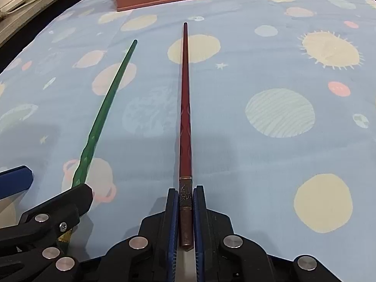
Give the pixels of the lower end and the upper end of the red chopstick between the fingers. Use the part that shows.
(x=186, y=250) and (x=185, y=22)
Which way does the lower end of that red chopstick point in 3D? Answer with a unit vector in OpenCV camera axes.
[0.01, 0.78, -0.63]
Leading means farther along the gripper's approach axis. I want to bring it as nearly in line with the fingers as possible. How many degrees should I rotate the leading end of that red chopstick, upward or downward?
Turn it down by 36 degrees.
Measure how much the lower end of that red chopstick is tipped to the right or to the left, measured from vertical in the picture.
0 degrees.
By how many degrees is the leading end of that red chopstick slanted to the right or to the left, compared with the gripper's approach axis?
Left by 1 degree.
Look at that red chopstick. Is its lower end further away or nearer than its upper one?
Nearer.
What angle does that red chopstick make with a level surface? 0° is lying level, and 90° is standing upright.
1 degree.
